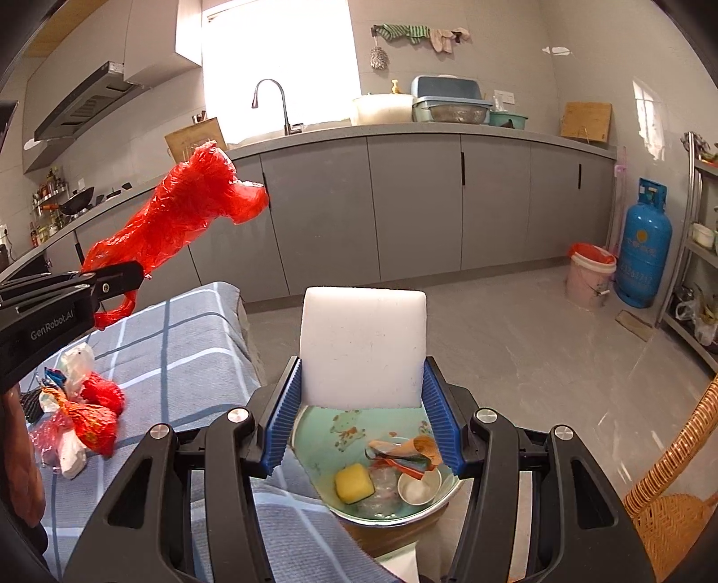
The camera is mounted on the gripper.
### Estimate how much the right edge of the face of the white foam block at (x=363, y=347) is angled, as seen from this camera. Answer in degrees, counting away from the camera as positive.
0

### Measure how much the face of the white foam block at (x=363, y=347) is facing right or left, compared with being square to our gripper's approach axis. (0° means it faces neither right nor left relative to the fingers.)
Left by 1°

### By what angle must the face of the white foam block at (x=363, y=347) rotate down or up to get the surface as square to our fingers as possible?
Turn it down by 29°

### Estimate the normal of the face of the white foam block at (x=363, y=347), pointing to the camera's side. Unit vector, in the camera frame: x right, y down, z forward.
[-0.02, -0.26, -0.96]

